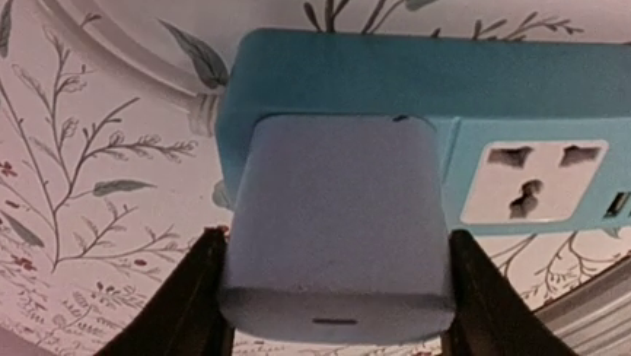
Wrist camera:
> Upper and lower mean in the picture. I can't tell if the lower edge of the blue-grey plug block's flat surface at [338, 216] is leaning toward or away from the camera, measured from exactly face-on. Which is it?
Toward the camera.
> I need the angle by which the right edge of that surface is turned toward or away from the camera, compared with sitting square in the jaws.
1 degree away from the camera.
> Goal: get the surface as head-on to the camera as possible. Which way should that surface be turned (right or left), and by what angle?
Turn it 2 degrees left.
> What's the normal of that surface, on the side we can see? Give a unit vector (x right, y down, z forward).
x=-0.01, y=-0.60, z=-0.80
